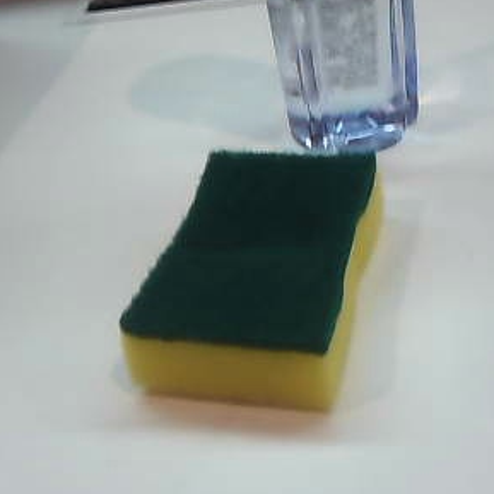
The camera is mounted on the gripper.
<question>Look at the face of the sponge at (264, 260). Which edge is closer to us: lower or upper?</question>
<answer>Lower.</answer>
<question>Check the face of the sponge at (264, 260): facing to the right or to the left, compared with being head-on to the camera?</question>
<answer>Left.</answer>
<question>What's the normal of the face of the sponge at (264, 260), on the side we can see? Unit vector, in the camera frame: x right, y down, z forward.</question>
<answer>x=-0.18, y=-0.76, z=-0.62</answer>
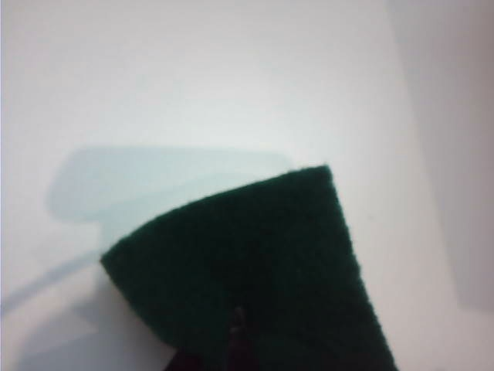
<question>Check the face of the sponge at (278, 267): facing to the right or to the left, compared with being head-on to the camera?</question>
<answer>Right.</answer>
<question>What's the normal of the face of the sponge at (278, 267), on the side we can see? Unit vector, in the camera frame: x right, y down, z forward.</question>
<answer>x=0.27, y=-0.12, z=-0.95</answer>
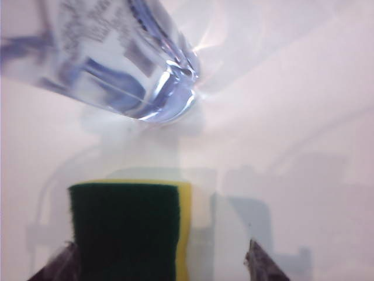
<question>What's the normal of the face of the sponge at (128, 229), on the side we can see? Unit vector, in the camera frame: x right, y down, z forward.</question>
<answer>x=-0.28, y=-0.01, z=-0.96</answer>
